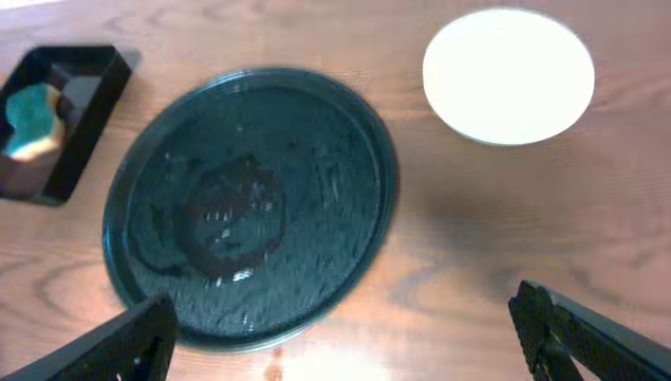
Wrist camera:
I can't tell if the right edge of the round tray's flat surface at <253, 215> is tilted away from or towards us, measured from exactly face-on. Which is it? towards us
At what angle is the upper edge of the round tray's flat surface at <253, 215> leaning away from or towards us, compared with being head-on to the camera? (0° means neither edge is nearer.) away from us by 21°
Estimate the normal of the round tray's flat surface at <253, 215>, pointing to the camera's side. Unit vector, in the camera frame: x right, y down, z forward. x=-0.18, y=-0.39, z=-0.90
